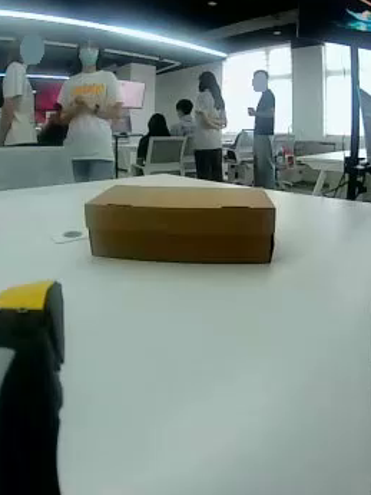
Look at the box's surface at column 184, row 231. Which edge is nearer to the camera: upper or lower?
upper
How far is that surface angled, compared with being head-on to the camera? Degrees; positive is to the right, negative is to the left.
-7
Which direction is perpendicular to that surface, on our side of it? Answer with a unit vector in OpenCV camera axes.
x=-0.10, y=0.46, z=-0.88
